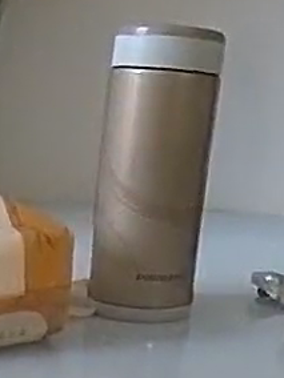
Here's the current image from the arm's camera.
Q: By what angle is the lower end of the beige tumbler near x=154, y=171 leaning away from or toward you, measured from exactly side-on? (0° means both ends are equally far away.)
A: 6° away.
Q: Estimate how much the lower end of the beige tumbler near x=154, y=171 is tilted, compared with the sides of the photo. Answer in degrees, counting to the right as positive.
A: -7
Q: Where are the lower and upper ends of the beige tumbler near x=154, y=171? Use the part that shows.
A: x=137, y=320 and x=174, y=24
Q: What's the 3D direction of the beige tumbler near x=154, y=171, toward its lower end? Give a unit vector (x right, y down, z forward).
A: (-0.09, 0.99, 0.12)
